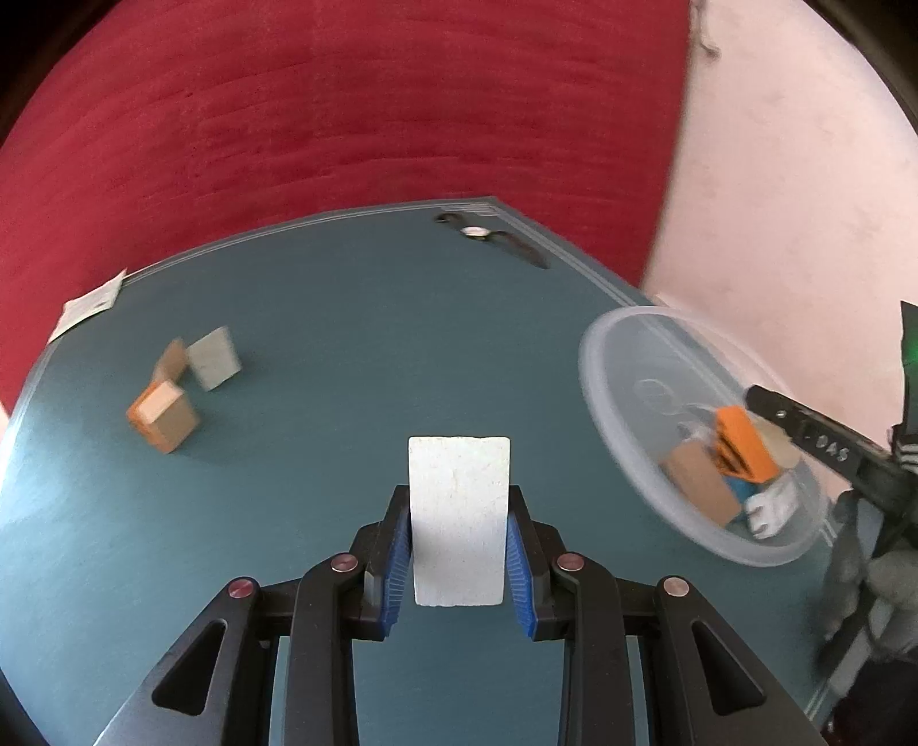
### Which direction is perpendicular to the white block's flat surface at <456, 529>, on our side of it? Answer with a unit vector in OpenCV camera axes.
(0.01, 0.01, -1.00)

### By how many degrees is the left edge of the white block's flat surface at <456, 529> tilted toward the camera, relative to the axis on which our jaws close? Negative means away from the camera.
0

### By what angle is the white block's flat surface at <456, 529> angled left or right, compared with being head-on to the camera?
0°.

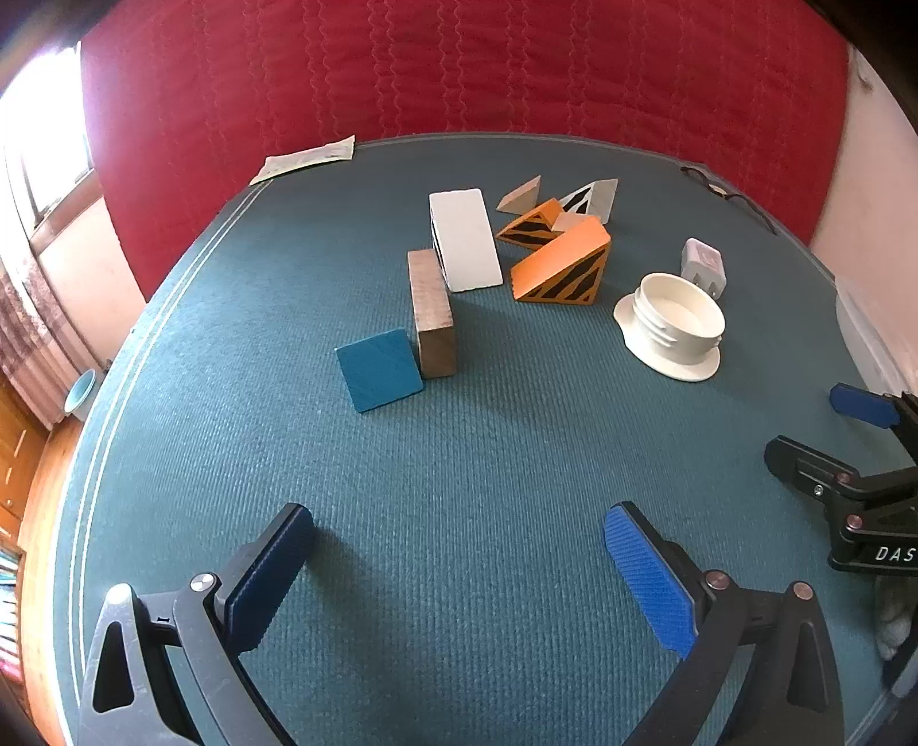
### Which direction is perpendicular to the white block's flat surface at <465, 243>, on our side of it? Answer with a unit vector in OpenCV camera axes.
(0.14, 0.08, -0.99)

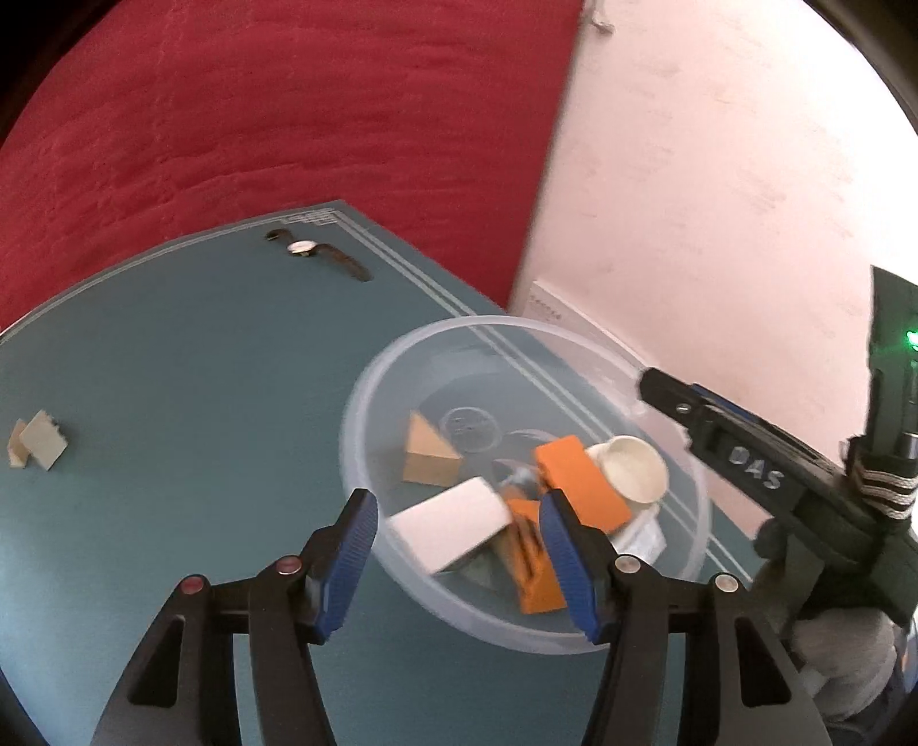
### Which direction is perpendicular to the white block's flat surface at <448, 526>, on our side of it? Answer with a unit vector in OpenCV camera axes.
(0.40, -0.77, -0.50)

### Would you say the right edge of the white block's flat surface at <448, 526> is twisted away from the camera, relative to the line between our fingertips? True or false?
True.

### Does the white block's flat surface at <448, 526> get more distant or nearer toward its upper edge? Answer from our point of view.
More distant.

